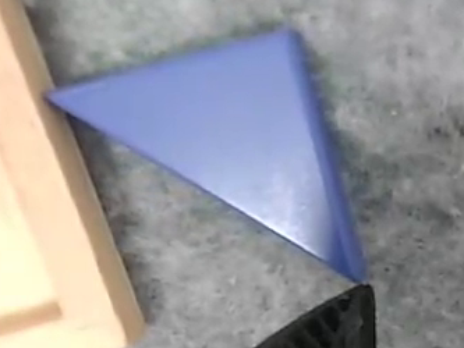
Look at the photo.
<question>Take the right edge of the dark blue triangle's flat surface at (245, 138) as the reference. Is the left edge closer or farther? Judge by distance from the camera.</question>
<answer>farther</answer>
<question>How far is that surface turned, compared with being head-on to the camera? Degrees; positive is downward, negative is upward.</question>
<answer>4</answer>
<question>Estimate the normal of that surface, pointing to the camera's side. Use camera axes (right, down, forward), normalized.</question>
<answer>[-0.25, 0.12, -0.96]</answer>
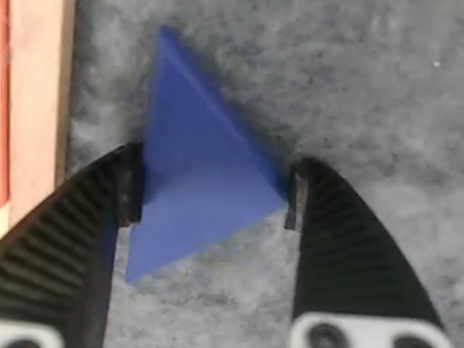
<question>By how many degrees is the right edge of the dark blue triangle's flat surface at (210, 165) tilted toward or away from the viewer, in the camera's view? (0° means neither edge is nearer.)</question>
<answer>4° away</answer>
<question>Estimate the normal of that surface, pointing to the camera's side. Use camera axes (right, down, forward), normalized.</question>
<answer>[0.10, 0.53, -0.84]</answer>
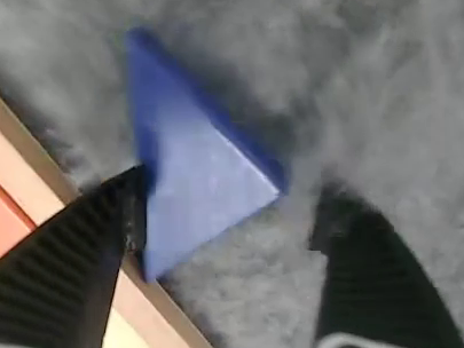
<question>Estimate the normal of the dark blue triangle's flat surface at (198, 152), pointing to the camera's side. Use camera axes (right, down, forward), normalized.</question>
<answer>[-0.17, 0.45, -0.88]</answer>
